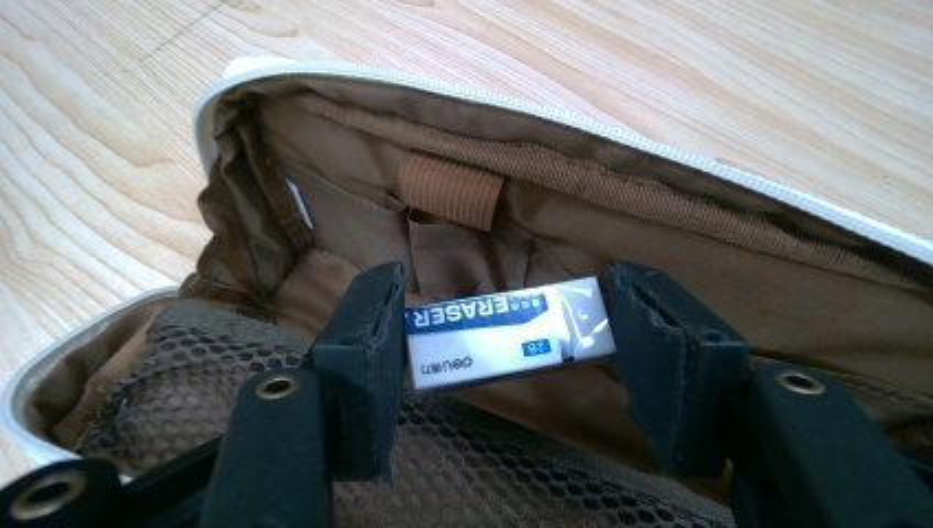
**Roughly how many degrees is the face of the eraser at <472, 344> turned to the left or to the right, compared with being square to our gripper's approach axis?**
5 degrees left

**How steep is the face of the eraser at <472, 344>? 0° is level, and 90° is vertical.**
7 degrees

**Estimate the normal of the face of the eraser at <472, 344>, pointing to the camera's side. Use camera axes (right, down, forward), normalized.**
[-0.06, -0.29, -0.96]

